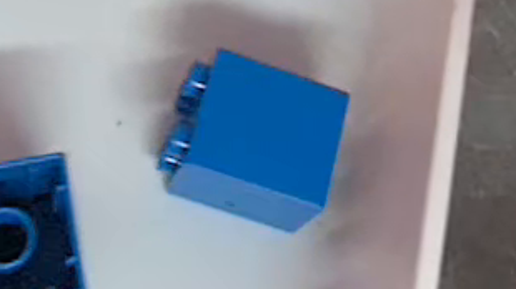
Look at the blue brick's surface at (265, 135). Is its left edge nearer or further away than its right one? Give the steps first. Normal (right, down, forward): (0.21, -0.24, -0.95)
Result: nearer
